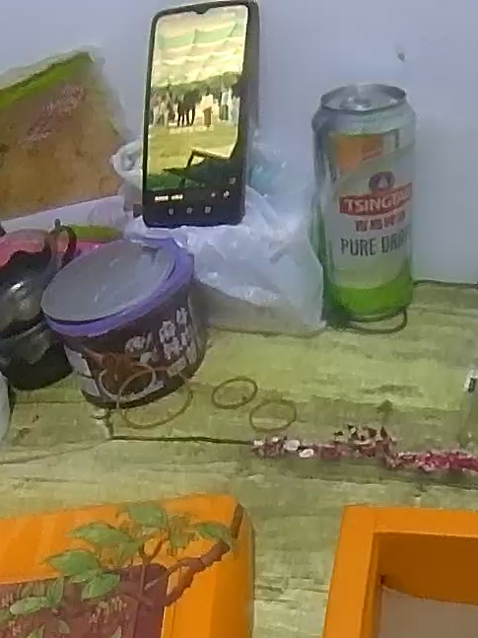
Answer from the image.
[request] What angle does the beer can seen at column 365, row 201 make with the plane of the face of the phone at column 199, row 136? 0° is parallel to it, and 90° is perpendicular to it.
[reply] 21 degrees
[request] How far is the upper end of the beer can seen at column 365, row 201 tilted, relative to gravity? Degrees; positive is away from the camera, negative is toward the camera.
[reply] 2
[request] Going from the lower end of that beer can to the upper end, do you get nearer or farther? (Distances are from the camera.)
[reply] Nearer
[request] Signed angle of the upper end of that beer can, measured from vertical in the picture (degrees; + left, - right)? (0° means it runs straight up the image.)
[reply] 4
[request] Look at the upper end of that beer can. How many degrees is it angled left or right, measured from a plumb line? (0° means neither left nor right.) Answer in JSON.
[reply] {"direction": "left", "degrees": 2}
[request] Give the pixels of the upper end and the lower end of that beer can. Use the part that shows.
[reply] column 357, row 84 and column 374, row 319
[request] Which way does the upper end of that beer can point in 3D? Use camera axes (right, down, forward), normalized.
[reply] x=-0.21, y=-0.82, z=-0.53
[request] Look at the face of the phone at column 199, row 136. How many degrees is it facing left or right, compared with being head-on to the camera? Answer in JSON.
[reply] {"direction": "left", "degrees": 23}
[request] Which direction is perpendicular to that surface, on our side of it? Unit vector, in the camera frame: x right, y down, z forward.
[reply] x=-0.33, y=0.24, z=-0.91
